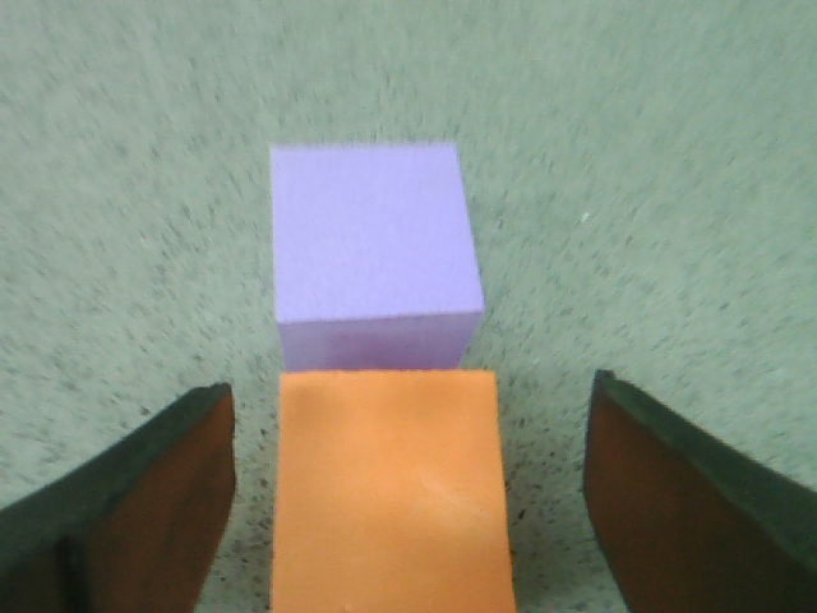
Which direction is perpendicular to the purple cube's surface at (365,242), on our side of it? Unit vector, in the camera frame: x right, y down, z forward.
x=0.08, y=-0.40, z=-0.91
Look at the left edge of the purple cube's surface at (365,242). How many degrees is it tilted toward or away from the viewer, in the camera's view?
2 degrees toward the viewer
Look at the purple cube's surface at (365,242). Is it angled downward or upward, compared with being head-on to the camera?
upward
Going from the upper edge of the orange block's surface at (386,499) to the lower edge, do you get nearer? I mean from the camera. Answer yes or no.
yes
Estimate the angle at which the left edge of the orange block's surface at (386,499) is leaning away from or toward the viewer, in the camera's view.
3 degrees toward the viewer
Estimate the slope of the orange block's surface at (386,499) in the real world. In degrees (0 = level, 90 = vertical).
2 degrees
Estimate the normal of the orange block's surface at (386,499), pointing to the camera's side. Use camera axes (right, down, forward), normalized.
x=0.08, y=-0.46, z=-0.89
